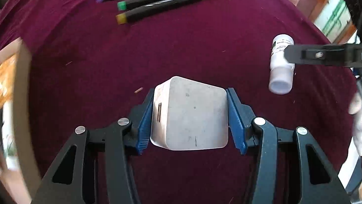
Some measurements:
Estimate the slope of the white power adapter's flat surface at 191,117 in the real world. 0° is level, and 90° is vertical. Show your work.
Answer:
Normal (right, down, forward): (0.46, -0.13, -0.88)
Up: (0.07, -0.33, -0.94)
Result: 25 degrees
